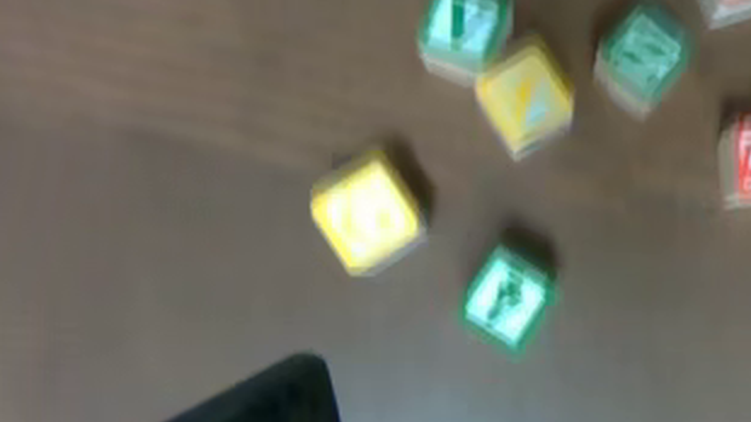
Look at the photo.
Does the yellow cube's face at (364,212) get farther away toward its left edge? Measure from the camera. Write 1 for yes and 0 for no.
1
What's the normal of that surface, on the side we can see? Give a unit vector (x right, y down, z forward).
[-0.19, -0.07, -0.98]
